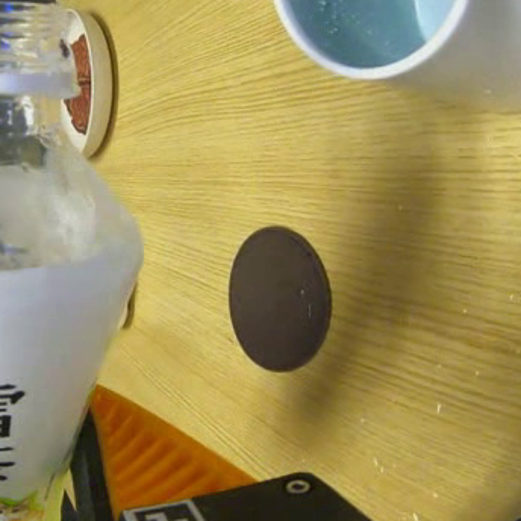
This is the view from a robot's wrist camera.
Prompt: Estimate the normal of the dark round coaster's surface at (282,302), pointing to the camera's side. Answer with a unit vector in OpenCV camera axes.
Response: (-0.77, 0.09, -0.63)

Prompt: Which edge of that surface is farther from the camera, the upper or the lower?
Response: lower

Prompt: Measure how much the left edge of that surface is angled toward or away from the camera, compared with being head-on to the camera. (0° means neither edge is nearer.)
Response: 48 degrees away

